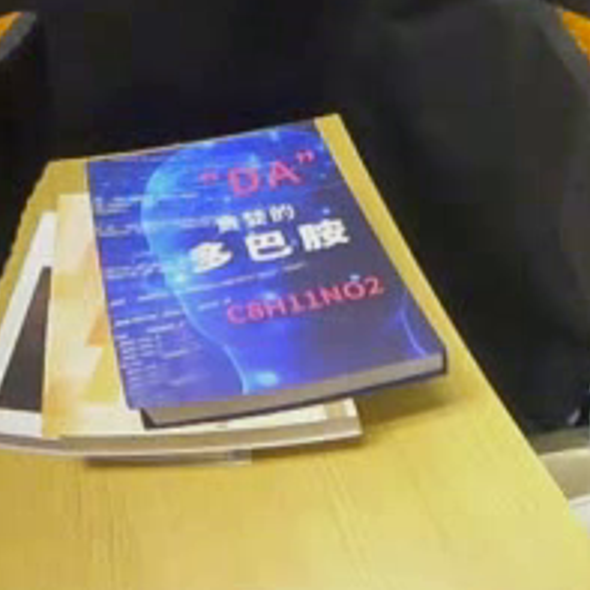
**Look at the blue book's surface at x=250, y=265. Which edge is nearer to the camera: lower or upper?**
lower

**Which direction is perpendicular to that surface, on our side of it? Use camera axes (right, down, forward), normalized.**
x=-0.20, y=-0.58, z=-0.79

